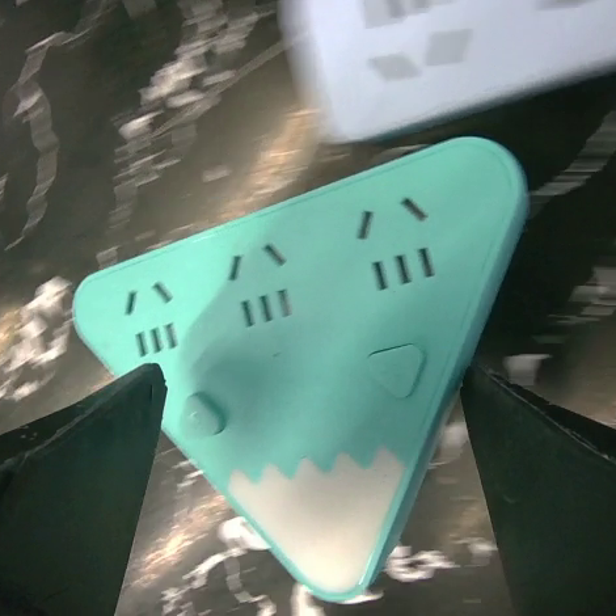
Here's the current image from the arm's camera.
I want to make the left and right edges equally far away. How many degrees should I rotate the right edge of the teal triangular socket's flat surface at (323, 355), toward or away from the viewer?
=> turn it 22 deg away from the viewer
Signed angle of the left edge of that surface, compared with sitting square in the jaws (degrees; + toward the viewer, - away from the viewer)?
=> -22
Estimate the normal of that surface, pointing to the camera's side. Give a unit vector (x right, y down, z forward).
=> x=-0.40, y=0.06, z=-0.91
